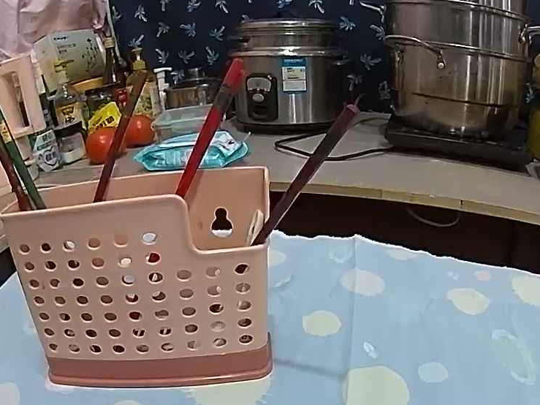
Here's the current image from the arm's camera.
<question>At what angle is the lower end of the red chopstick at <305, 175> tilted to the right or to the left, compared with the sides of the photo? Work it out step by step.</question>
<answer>Ends: lower <255, 247>; upper <356, 105>
Result: 35° left</answer>
